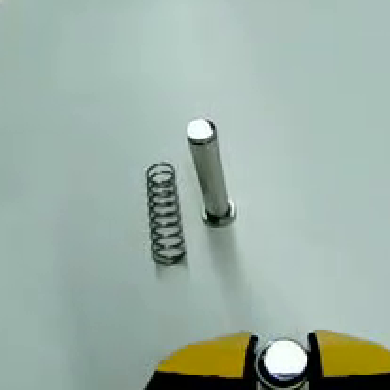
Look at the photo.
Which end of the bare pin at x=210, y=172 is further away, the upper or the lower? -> lower
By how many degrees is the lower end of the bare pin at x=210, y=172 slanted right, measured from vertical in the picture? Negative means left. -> 13
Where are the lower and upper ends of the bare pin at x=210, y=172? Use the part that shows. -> x=223, y=226 and x=198, y=118
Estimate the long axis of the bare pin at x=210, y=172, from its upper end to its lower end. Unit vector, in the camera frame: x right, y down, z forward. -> (0.18, 0.58, 0.79)
